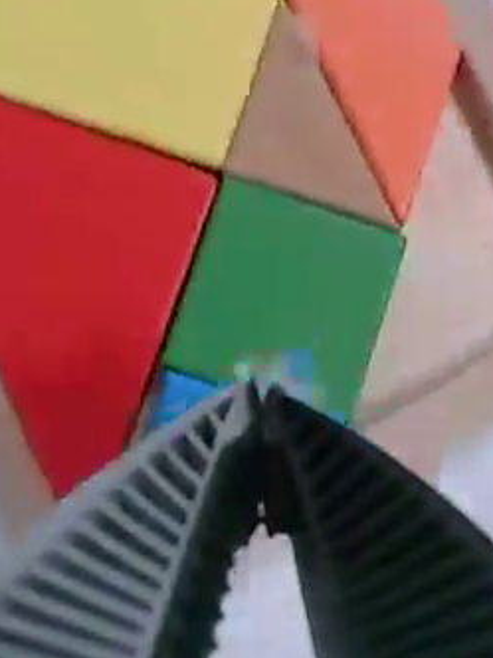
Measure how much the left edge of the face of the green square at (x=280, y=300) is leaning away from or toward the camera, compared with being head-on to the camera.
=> 2° toward
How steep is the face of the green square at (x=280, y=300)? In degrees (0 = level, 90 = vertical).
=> 3°
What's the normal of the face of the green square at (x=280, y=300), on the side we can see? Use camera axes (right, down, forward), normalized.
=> (0.00, 0.02, -1.00)
